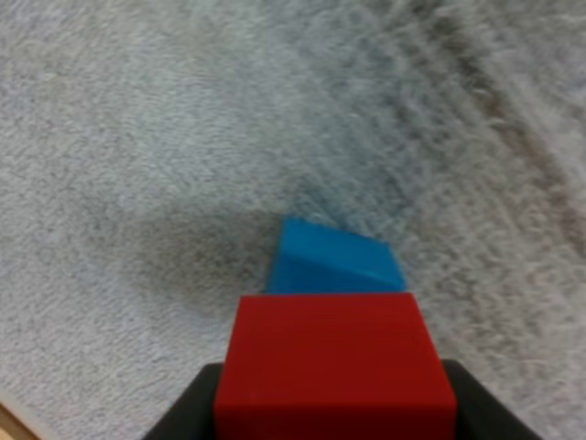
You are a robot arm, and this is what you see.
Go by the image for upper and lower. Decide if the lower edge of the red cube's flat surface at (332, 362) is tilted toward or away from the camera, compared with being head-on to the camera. toward
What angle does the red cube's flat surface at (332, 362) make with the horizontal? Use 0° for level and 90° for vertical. 84 degrees
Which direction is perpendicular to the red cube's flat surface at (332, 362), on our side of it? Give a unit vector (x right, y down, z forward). [-0.03, -0.91, -0.40]
